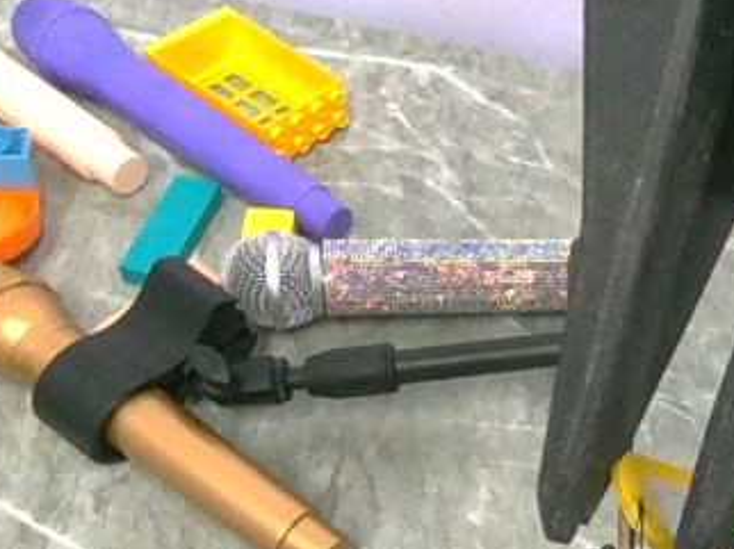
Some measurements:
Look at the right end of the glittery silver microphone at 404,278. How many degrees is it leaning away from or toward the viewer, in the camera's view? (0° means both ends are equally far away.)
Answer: away by 6 degrees
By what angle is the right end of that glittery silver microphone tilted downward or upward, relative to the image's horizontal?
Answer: up by 1 degree
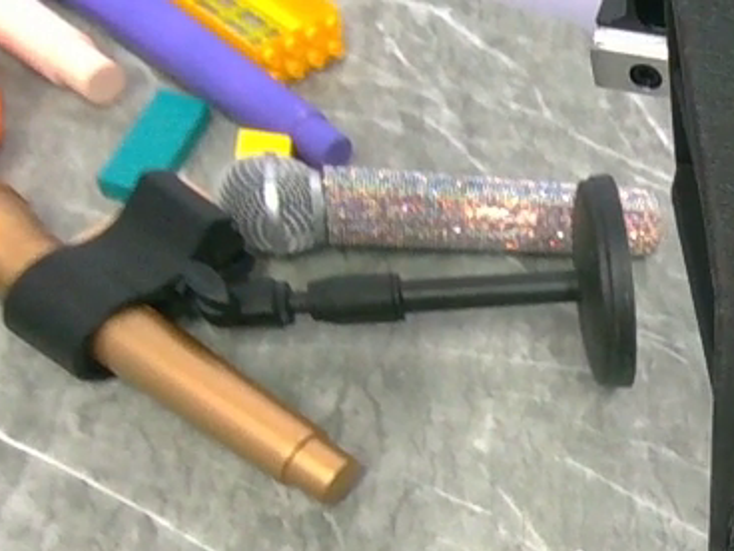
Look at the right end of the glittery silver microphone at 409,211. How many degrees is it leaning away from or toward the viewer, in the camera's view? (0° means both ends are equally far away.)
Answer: away by 7 degrees
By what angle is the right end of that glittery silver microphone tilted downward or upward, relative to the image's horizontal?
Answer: down by 2 degrees
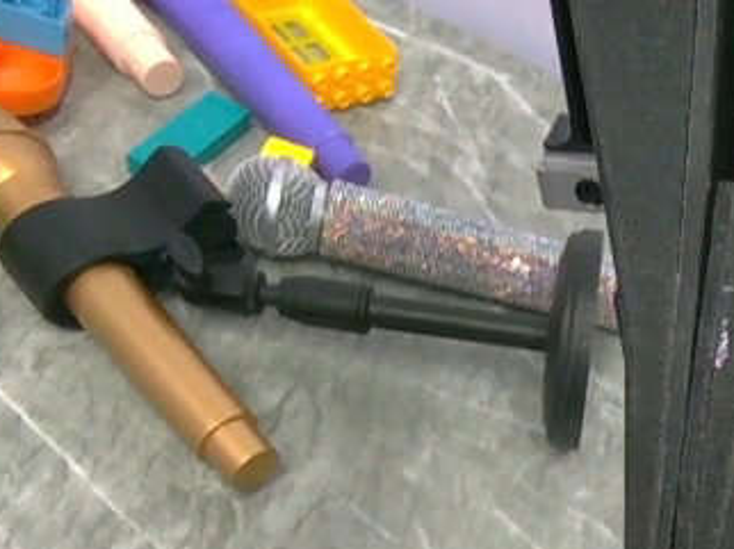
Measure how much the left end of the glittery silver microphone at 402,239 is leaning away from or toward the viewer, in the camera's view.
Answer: toward by 3 degrees
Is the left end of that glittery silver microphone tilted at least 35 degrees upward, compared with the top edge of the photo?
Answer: no
